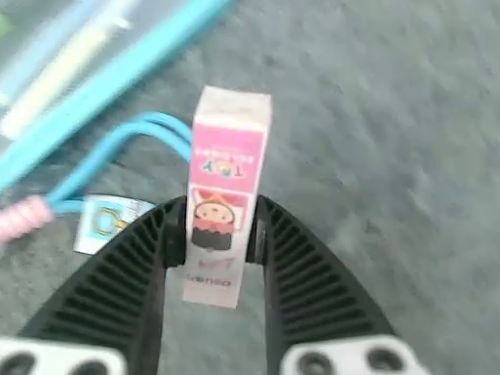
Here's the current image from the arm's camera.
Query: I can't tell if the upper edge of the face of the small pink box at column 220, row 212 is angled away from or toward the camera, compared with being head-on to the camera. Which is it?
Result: toward
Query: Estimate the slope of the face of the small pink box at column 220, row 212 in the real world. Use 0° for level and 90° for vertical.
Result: 46 degrees
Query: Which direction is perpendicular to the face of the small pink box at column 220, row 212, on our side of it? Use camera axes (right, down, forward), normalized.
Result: [-0.06, 0.61, -0.79]
